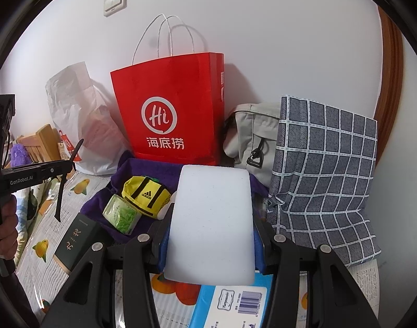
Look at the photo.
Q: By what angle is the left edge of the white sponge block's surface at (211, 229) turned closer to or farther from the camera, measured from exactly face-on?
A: closer by 2°
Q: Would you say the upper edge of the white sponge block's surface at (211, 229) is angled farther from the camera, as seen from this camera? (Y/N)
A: Y
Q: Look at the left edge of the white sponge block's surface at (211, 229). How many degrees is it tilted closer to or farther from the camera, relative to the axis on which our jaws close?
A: closer by 2°
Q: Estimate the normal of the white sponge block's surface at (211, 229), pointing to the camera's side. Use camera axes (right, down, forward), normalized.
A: (0.03, -0.63, -0.78)
